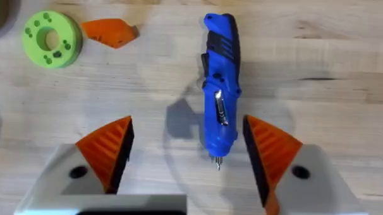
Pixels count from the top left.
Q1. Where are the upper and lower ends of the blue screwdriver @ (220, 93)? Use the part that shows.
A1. (222, 12) and (219, 169)

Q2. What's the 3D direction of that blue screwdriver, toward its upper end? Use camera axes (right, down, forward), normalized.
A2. (0.01, -1.00, -0.04)

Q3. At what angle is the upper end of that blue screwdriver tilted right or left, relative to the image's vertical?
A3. 1 degree right

